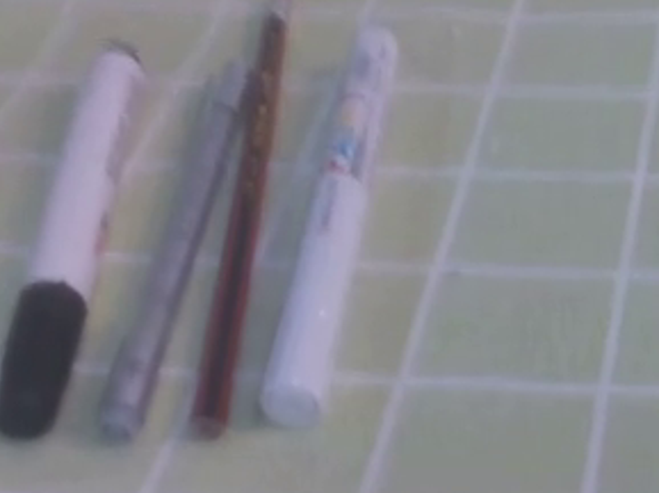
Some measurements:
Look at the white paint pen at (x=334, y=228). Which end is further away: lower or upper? Upper.
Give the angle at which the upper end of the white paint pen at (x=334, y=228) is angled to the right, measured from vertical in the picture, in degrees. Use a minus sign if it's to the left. 13
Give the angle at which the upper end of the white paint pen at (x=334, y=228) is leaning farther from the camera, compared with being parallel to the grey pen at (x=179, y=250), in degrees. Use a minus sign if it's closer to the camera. -4
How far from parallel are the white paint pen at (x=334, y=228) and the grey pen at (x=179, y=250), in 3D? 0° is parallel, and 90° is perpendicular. 4 deg.
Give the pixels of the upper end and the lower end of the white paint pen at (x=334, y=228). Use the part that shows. (x=381, y=27) and (x=287, y=427)
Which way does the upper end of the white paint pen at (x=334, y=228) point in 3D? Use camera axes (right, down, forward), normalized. (0.16, -0.69, 0.70)
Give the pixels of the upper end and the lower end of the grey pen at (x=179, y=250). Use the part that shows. (x=242, y=63) and (x=113, y=439)
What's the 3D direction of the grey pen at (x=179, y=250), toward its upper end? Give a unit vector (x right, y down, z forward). (0.14, -0.64, 0.75)
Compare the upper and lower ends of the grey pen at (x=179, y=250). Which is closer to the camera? Lower.
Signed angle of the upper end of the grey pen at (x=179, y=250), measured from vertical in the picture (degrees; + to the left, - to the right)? -19
